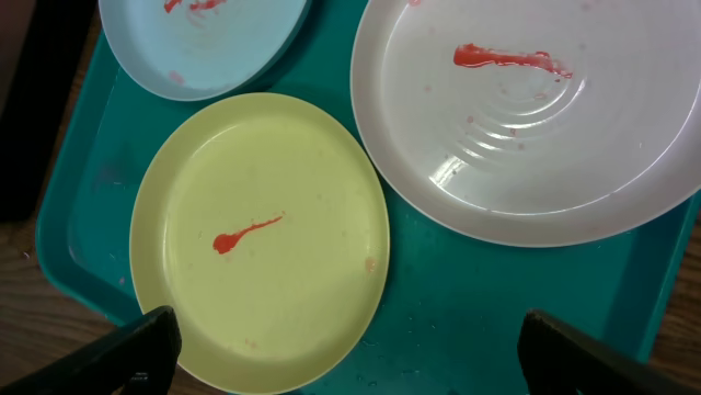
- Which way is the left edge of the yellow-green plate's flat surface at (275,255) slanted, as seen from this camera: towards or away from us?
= away from us
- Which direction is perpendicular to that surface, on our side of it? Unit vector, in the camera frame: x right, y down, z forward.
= x=-0.30, y=-0.08, z=-0.95
